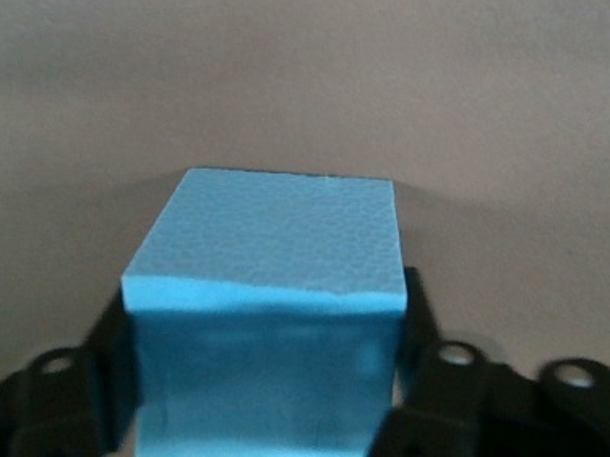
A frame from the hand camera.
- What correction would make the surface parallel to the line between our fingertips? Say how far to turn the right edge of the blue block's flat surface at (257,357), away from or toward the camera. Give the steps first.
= Normal (right, down, forward): (-0.03, 0.47, -0.88)
Line between the fingertips: (1.00, -0.01, -0.01)
Result: Turn it away from the camera by 2°.
